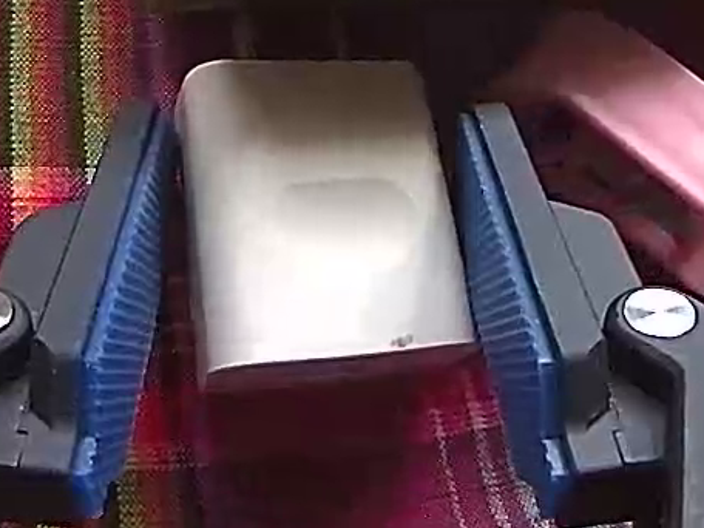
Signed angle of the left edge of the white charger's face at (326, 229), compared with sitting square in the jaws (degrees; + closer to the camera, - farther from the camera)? 9
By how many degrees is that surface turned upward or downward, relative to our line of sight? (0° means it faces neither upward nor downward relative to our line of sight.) 20 deg up
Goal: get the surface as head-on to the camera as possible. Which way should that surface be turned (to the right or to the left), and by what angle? Turn it 11 deg left
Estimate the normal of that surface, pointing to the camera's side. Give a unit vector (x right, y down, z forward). x=0.21, y=-0.30, z=-0.93
